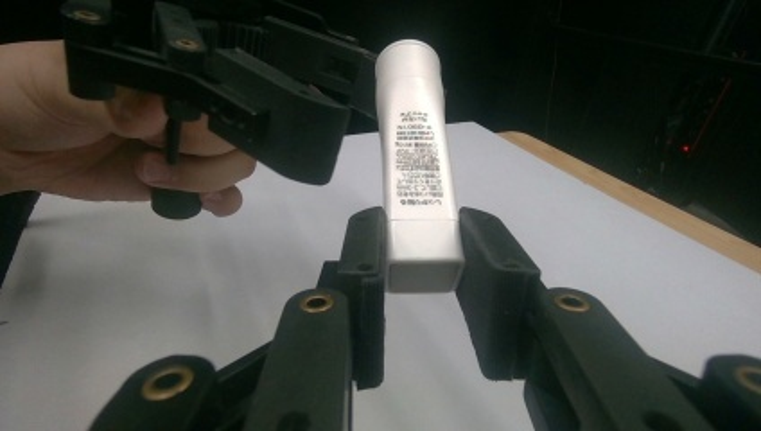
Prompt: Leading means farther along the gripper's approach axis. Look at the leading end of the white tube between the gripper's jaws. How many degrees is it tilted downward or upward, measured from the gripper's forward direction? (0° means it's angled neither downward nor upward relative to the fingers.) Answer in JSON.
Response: {"direction": "up", "degrees": 38}

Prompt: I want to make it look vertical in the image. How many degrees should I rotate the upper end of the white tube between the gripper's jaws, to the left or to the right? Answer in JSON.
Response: {"turn": "right", "degrees": 4}

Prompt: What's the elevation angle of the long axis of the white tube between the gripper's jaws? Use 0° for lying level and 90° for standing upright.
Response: 24°

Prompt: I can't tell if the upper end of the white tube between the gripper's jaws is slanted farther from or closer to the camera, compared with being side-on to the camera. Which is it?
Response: farther

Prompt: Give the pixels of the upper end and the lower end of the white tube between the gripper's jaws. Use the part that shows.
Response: (409,39) and (426,292)

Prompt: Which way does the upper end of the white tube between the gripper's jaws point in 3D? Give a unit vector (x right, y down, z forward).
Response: (0.00, -0.83, 0.56)

